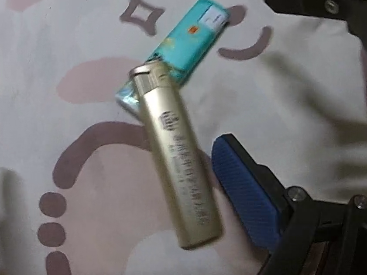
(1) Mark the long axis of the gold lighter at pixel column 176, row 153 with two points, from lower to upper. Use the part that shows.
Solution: column 203, row 243 and column 146, row 63
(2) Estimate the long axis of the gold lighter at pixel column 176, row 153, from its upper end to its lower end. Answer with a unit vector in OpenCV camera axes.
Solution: (0.33, 0.94, -0.10)
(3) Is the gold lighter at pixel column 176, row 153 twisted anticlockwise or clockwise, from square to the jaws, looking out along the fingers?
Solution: anticlockwise
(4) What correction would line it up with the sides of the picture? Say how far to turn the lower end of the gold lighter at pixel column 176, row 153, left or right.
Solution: turn it 18 degrees left
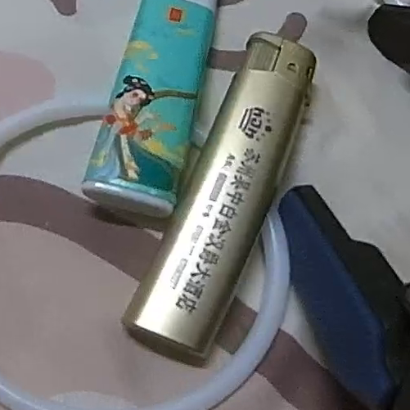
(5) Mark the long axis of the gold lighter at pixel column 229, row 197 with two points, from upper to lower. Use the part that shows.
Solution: column 285, row 38 and column 160, row 351
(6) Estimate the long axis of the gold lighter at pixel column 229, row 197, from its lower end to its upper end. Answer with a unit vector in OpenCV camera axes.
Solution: (0.36, -0.87, 0.33)
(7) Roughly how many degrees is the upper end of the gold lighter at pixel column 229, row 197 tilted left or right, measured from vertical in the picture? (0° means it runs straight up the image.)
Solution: 22 degrees right
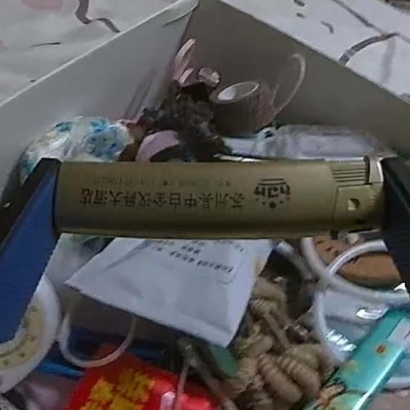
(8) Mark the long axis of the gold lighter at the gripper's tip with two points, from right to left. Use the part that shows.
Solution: column 383, row 194 and column 55, row 197
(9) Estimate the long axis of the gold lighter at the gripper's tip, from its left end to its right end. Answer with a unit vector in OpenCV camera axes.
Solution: (1.00, 0.00, -0.05)
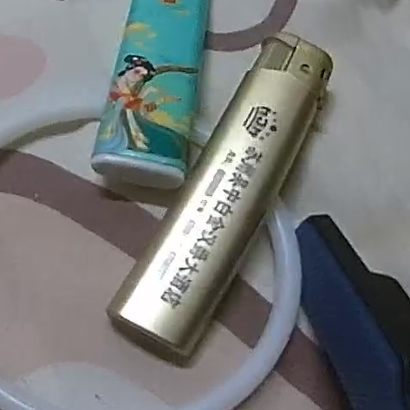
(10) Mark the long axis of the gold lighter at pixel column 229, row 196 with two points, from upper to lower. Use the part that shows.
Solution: column 306, row 41 and column 141, row 345
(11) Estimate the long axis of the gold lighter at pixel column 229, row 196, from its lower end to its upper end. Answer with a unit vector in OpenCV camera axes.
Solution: (0.46, -0.82, 0.33)
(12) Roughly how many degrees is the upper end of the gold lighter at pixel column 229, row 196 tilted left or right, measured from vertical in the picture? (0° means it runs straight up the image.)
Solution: 28 degrees right
